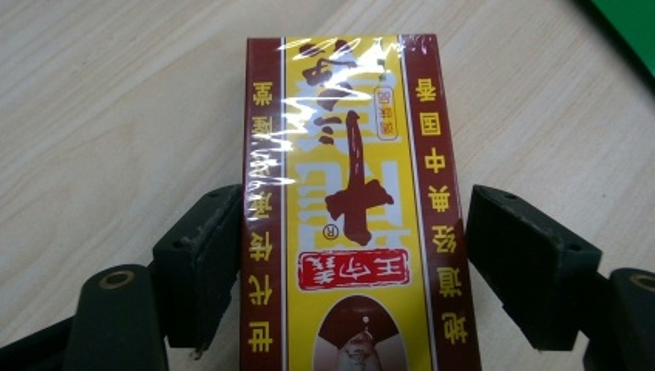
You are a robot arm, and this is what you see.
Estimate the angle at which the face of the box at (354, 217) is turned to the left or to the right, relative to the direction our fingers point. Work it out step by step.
Normal (right, down, forward): (0.00, -0.23, -0.97)
Fingers: (0.00, -0.30, 0.95)
Result: 0°
